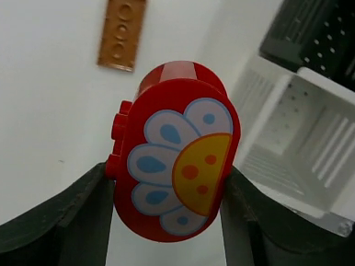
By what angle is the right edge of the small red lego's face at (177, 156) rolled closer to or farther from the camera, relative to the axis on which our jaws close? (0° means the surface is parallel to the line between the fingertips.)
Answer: Farther by 1 deg.
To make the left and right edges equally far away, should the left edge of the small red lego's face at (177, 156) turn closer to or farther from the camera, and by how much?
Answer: 0 deg.
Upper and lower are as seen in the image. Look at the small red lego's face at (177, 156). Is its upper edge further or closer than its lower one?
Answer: Closer.
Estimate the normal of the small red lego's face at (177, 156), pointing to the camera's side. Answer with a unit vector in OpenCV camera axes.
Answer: x=0.01, y=0.40, z=-0.91
